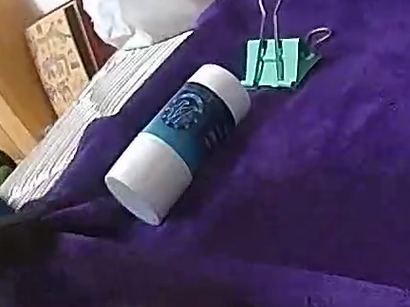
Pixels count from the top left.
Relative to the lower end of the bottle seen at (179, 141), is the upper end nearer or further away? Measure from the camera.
further away
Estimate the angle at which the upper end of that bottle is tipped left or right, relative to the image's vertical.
right by 40°
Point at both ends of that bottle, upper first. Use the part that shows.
(236, 76) and (126, 209)
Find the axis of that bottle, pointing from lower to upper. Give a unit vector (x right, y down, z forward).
x=0.61, y=-0.72, z=0.34
